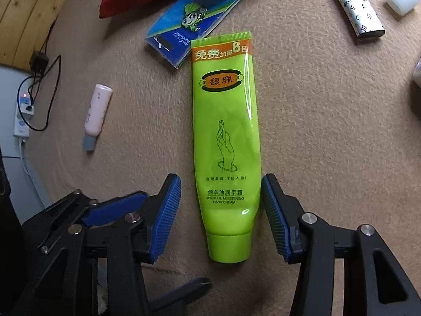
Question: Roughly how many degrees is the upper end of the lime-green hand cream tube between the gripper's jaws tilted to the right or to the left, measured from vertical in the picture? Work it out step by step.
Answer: Ends: upper <216, 33>; lower <233, 263>
Result: 4 deg left.

